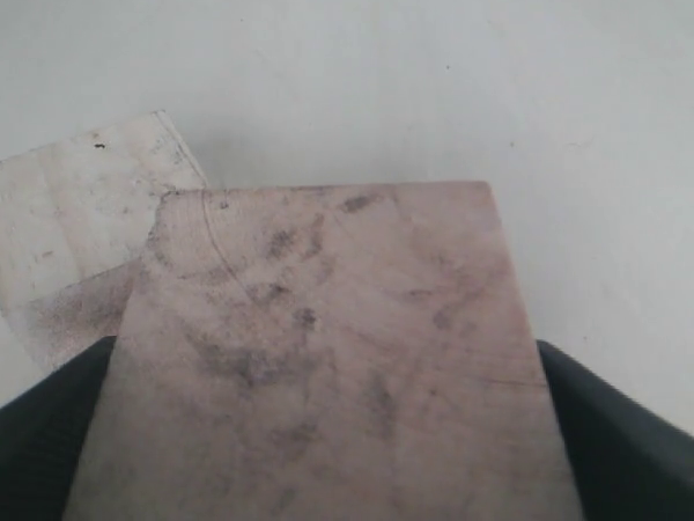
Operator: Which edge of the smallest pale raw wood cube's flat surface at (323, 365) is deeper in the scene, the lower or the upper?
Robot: upper
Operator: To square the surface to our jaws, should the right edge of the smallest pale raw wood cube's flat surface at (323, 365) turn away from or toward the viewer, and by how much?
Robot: turn it away from the viewer by 5 degrees
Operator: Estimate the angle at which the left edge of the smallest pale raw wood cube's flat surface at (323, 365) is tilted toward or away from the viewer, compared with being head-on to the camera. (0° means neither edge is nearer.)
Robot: away by 4 degrees
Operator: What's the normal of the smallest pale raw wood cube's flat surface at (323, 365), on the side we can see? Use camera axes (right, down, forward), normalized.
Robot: x=-0.03, y=-0.61, z=-0.79
